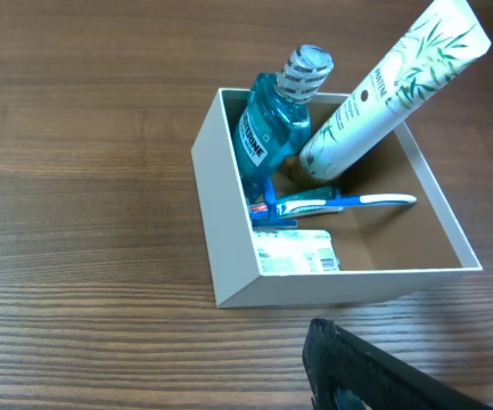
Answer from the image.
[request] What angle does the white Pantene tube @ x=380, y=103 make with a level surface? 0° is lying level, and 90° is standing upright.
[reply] 84 deg
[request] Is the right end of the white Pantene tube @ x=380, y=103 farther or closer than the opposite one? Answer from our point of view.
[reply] closer
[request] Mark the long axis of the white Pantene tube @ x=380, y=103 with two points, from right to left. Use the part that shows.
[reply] x=477, y=7 and x=309, y=175
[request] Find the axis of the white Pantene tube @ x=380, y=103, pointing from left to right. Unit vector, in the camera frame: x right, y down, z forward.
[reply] [0.43, -0.52, -0.74]
